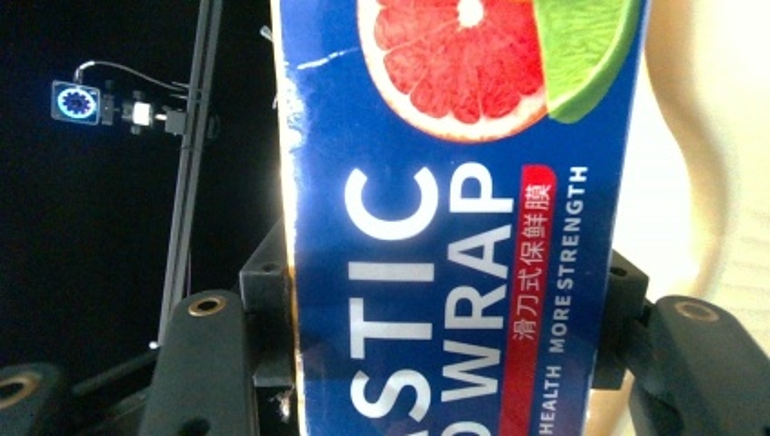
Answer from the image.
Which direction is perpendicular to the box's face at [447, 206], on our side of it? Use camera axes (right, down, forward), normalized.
[-0.04, 0.26, -0.96]

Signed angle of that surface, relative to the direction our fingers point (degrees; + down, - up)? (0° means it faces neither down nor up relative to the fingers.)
-3

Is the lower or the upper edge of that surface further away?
The lower edge.

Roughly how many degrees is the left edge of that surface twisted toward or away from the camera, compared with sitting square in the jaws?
Away from the camera by 3°.

